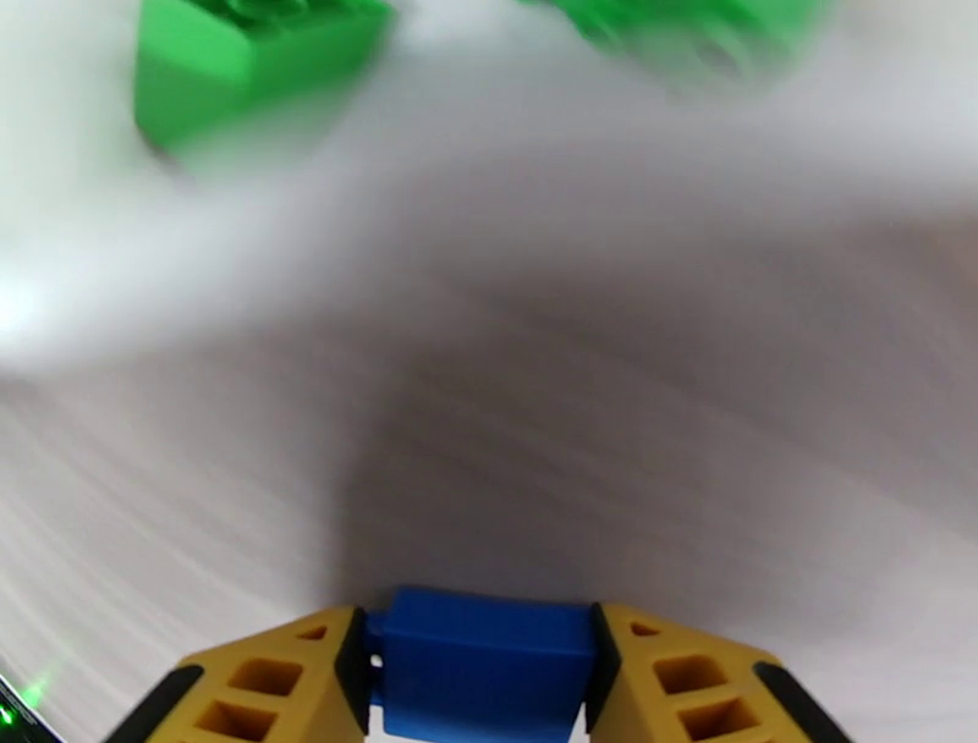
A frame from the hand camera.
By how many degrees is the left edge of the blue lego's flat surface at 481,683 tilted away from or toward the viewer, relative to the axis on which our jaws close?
5° away.
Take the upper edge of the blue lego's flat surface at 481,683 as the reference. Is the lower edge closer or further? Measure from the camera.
Further.
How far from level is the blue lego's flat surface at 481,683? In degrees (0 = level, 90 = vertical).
4°.
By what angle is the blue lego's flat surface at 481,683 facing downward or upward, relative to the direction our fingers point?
20° up.
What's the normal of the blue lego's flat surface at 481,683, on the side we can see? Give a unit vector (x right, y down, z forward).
[-0.08, 0.11, -0.99]
